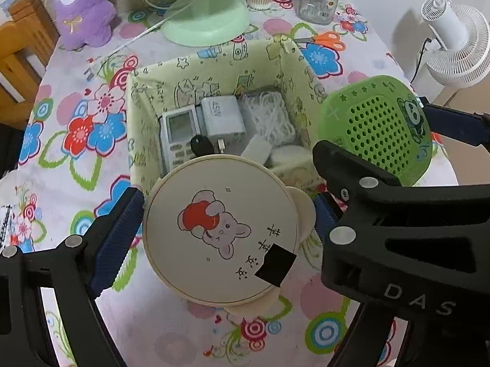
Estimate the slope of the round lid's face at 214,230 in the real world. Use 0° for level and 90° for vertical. 8 degrees
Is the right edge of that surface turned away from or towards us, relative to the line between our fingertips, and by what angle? 0 degrees
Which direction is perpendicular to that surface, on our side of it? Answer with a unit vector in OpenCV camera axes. x=0.09, y=-0.17, z=-0.98
